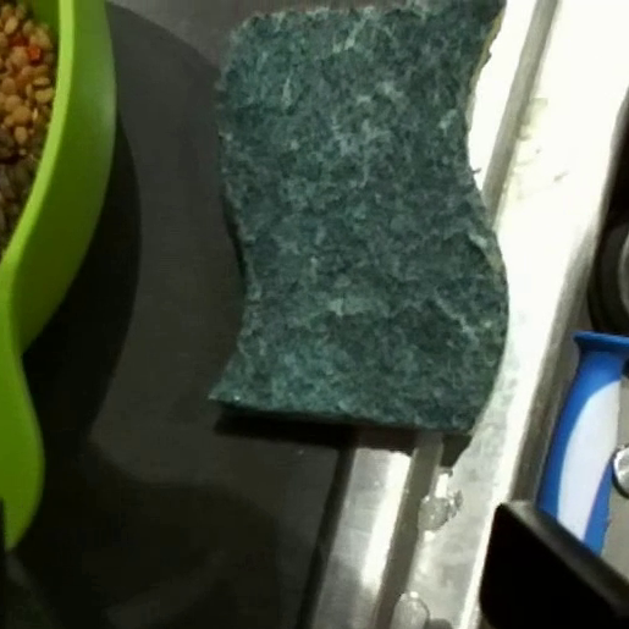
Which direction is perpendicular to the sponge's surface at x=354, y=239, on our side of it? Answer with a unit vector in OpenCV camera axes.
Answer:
x=-0.22, y=-0.14, z=-0.97
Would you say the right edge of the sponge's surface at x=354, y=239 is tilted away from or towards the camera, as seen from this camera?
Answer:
Towards
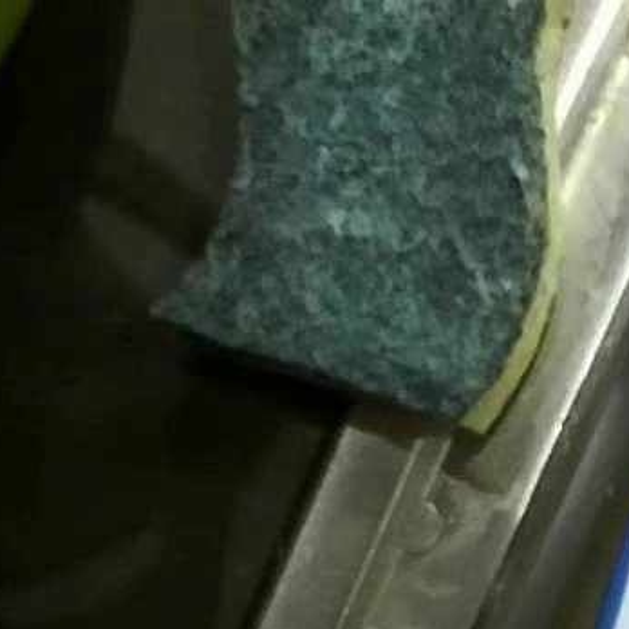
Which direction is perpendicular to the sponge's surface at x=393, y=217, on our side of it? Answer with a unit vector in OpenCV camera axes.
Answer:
x=-0.40, y=-0.21, z=-0.89
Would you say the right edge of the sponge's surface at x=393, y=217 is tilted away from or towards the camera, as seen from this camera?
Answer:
Towards
